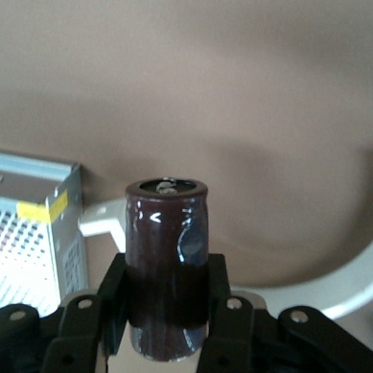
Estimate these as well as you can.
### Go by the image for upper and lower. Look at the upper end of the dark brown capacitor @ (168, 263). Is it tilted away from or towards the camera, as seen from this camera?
Towards

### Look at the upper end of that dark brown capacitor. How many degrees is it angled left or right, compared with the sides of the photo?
1 degree left

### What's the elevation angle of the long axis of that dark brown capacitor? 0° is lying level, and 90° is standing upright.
17 degrees

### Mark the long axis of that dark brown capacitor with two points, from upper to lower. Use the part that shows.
(167, 177) and (169, 361)

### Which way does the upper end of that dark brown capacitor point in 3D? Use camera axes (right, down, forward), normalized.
(0.00, -0.97, -0.25)

